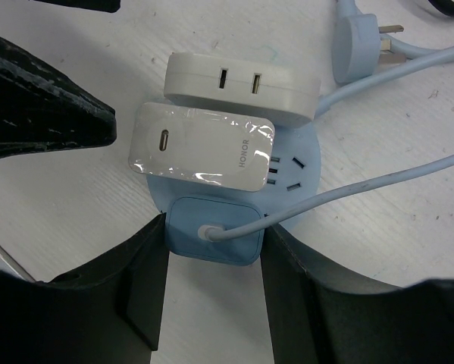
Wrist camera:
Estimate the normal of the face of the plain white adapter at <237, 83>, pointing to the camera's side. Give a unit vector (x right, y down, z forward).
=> [-0.06, 0.04, -1.00]
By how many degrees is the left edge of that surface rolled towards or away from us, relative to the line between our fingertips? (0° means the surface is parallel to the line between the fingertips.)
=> Away from us by 5 degrees.
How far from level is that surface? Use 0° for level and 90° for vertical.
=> 6 degrees.
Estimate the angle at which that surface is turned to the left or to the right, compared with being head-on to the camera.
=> To the left by 2 degrees.
